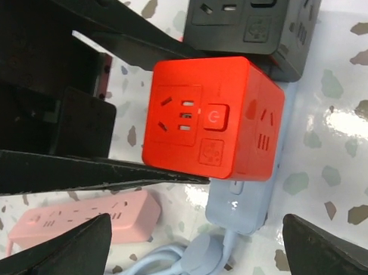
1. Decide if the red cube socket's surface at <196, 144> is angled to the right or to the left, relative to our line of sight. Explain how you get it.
Normal (right, down, forward): (-0.56, -0.12, -0.82)
Result: to the left
